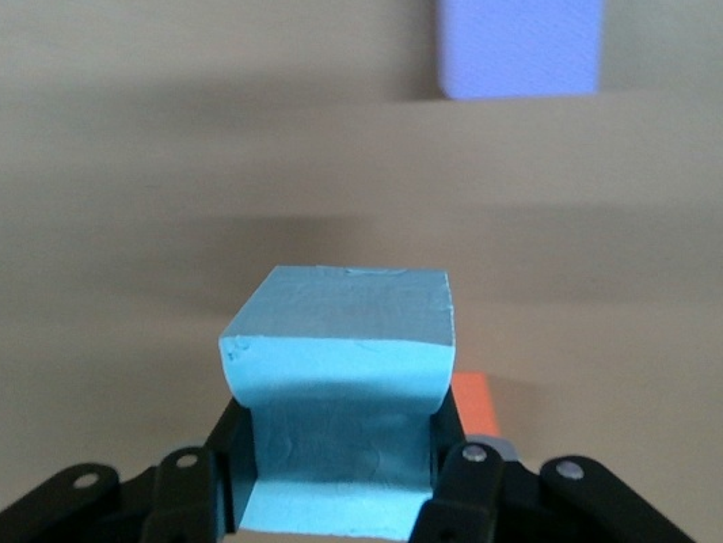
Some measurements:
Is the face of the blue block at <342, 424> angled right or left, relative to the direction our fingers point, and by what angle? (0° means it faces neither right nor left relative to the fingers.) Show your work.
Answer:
Normal (right, down, forward): x=-0.09, y=0.40, z=-0.91
Fingers: x=0.02, y=-0.21, z=0.98
Result: 4 degrees left
